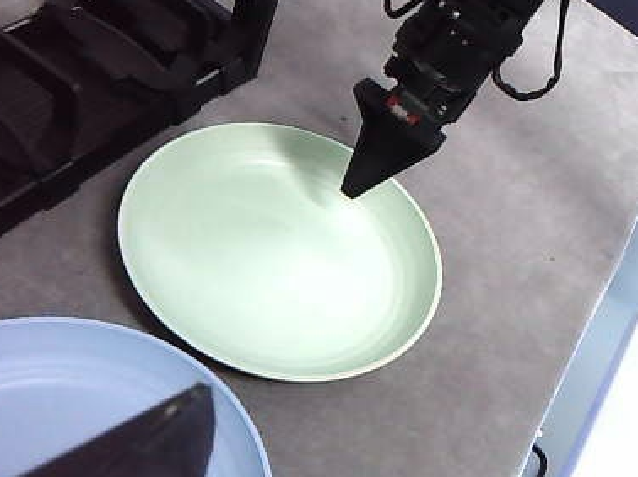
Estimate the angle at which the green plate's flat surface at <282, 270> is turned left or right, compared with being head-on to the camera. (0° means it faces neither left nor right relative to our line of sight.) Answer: 16° right
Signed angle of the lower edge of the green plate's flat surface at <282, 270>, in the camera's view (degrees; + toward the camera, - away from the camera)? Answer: 36
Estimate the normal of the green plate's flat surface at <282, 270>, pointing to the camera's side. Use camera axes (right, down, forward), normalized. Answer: [0.27, -0.61, -0.75]
